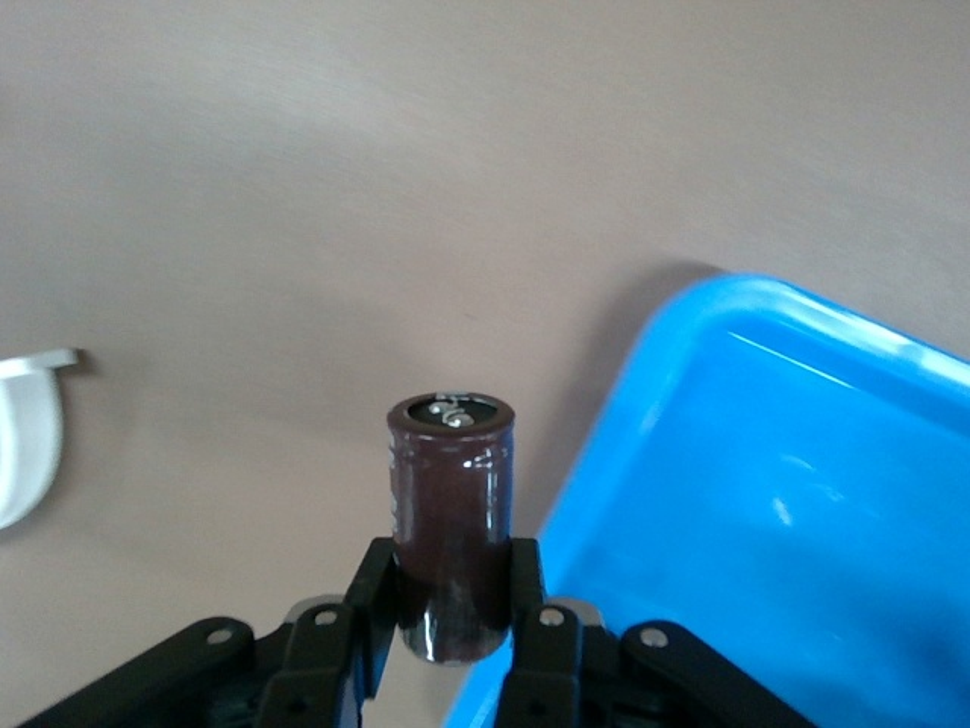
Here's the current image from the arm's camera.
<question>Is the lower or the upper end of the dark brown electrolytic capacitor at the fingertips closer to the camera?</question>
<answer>upper</answer>
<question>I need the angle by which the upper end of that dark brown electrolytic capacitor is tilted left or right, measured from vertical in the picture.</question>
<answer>left by 1°</answer>
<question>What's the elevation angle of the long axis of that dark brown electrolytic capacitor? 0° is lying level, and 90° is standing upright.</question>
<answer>0°</answer>
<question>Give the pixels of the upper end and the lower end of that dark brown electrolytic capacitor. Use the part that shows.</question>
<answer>(449, 394) and (454, 662)</answer>
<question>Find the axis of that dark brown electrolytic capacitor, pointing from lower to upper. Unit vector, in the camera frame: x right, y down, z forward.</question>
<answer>[0.00, -0.98, -0.22]</answer>
